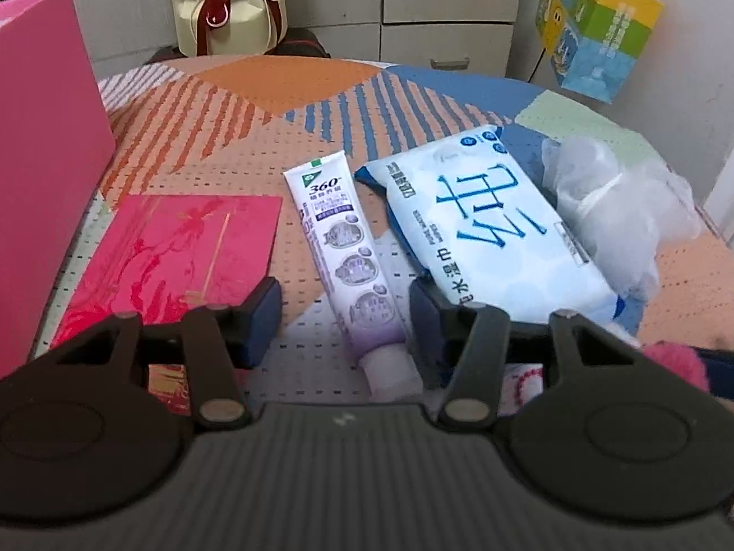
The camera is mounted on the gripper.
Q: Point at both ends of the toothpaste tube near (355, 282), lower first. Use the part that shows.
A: (401, 401) and (309, 161)
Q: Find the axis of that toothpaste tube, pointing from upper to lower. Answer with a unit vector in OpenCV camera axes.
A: (0.32, 0.78, -0.54)
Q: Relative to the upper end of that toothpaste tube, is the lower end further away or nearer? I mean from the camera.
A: Nearer
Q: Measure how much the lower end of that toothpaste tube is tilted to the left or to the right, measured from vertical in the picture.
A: 21 deg right
